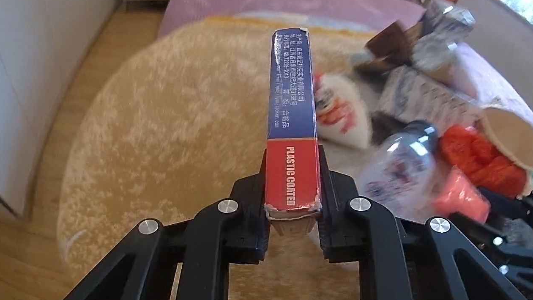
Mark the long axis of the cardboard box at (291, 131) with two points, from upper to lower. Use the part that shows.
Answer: (290, 27) and (292, 234)
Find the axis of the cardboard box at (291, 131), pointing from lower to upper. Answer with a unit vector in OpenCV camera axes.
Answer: [0.03, -0.94, 0.34]
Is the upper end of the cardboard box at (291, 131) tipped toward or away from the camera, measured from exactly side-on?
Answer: Away from the camera
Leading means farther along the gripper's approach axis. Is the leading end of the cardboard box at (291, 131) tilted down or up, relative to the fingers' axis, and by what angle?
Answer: Up by 42°
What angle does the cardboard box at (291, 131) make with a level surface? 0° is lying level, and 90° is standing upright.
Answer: 14°
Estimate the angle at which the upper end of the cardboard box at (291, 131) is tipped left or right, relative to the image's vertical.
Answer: Left by 1°
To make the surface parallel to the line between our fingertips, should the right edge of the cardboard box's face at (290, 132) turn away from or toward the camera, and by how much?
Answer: Turn it away from the camera by 7°
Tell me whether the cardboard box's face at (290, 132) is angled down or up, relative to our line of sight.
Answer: Up
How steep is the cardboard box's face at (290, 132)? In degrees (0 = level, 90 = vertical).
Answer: 26°
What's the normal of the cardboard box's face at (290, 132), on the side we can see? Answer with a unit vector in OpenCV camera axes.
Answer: [-0.20, -0.34, -0.92]
